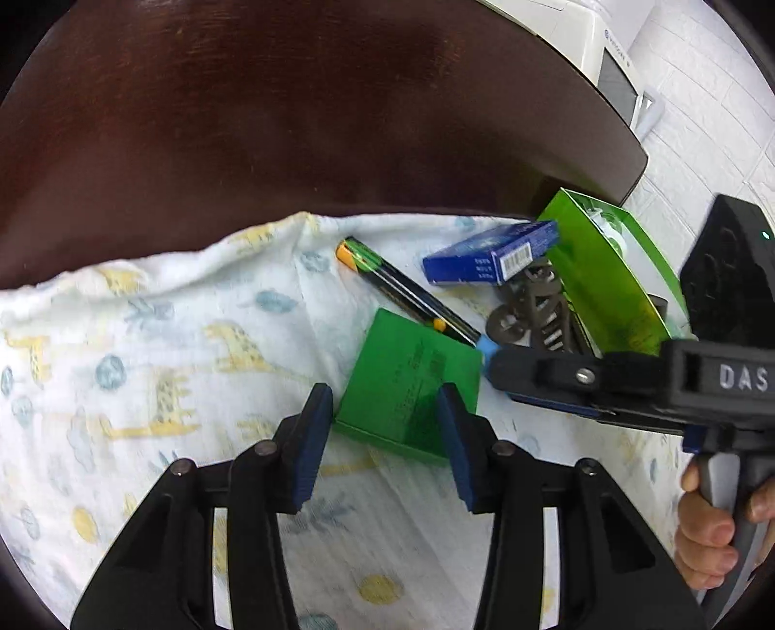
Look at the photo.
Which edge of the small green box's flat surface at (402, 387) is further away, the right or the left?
Right
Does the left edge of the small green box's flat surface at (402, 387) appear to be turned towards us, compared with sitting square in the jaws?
Yes
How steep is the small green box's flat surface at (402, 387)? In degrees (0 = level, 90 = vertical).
1 degree
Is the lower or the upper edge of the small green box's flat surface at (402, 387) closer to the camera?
Lower
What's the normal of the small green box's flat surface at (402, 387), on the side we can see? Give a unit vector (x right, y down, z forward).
x=0.28, y=-0.55, z=-0.78
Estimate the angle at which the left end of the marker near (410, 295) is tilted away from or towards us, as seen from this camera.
8 degrees away
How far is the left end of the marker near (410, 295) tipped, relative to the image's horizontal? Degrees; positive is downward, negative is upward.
-36
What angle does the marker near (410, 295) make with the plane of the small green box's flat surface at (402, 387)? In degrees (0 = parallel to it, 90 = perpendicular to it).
1 degree
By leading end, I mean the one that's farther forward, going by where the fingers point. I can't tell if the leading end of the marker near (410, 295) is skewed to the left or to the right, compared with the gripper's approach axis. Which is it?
Left
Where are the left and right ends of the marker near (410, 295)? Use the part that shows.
(338, 244) and (481, 348)
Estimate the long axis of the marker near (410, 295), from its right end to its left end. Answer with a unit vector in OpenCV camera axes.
x=-0.79, y=-0.59, z=0.15
